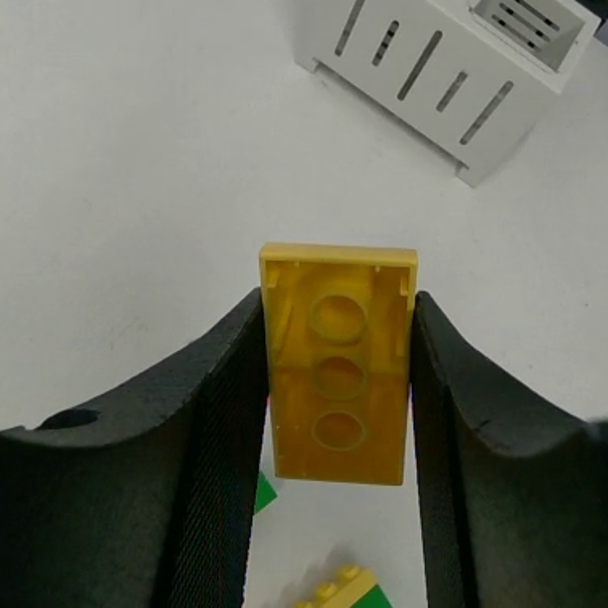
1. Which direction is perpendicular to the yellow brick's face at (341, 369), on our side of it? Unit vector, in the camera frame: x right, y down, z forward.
(-0.12, 0.45, -0.88)
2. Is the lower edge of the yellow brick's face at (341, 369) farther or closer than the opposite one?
farther
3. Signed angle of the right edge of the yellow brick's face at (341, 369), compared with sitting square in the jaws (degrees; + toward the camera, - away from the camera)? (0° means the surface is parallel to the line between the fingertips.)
1
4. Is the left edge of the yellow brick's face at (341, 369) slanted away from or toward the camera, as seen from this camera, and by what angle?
away from the camera by 4°
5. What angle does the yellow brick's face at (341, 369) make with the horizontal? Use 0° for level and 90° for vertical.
52°
